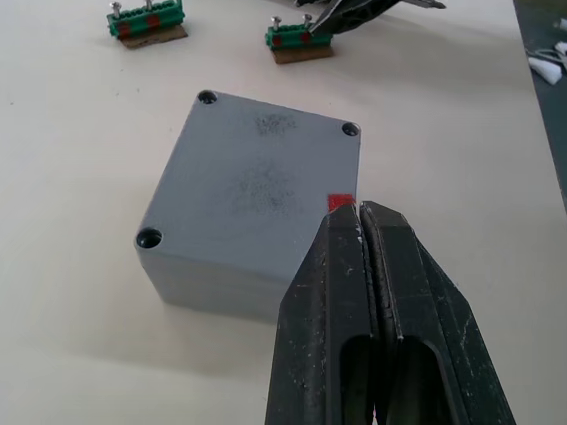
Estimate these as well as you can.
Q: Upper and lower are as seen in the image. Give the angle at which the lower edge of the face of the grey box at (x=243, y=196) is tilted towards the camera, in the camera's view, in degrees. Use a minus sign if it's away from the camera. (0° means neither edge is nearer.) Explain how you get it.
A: Normal (right, down, forward): (0.10, -0.51, -0.86)
Result: 33
